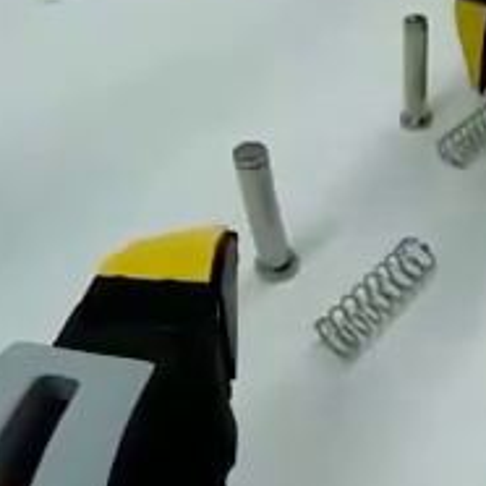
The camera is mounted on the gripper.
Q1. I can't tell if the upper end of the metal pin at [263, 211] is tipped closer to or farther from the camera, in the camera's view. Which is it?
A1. Closer to the camera

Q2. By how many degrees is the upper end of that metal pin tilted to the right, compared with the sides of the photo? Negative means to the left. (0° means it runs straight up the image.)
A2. -13

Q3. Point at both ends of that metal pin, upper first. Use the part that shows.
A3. [248, 142] and [281, 280]

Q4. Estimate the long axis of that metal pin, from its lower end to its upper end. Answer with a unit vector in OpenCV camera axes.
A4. (-0.17, -0.61, -0.78)

